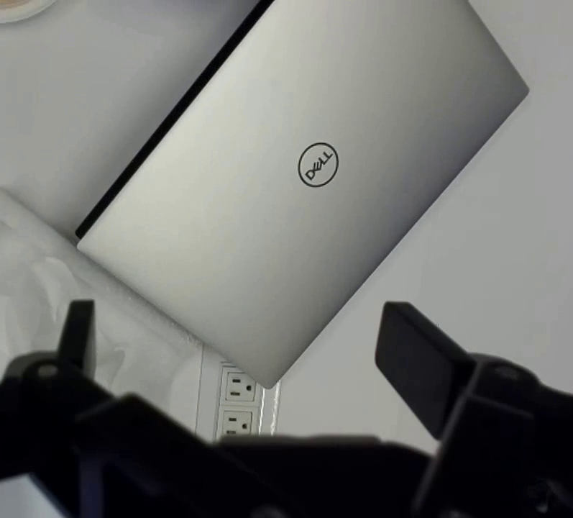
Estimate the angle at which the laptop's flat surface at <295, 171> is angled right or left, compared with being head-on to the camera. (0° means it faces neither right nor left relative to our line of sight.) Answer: 22° right
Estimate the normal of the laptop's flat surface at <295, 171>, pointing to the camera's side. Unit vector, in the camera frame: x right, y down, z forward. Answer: [0.36, 0.19, -0.91]
